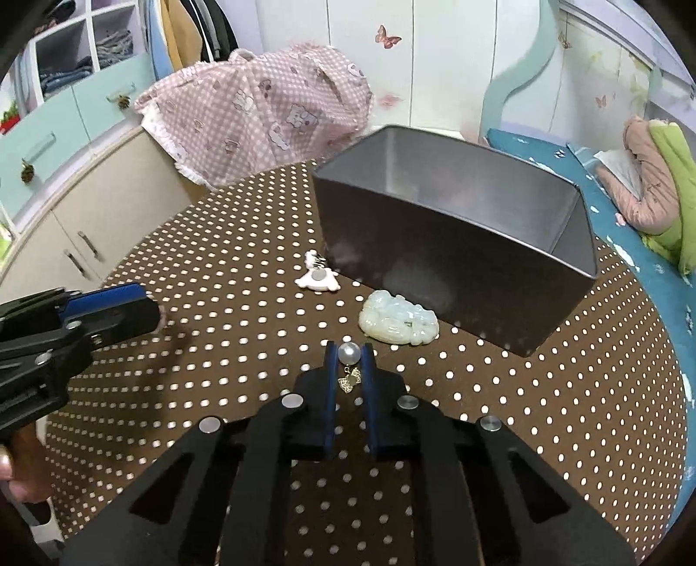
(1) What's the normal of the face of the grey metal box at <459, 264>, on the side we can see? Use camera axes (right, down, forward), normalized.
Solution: x=-0.54, y=0.67, z=-0.51
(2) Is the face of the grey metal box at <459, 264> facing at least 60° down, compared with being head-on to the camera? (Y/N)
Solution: N
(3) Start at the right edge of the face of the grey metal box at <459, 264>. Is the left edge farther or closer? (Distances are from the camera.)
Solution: farther
